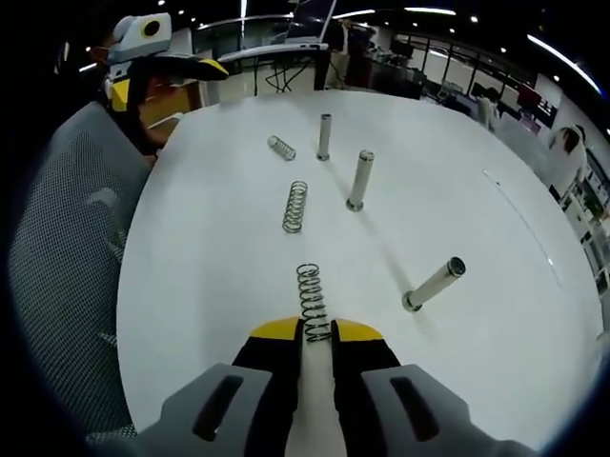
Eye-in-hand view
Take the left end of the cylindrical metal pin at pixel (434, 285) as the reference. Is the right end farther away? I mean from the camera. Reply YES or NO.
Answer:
NO
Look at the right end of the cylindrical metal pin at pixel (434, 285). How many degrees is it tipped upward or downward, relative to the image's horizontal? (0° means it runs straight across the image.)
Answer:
39 deg up
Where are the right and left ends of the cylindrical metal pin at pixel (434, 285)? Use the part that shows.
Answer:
(462, 261) and (404, 307)
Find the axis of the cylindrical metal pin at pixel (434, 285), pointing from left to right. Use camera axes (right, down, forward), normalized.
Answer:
x=-0.01, y=-0.61, z=-0.79
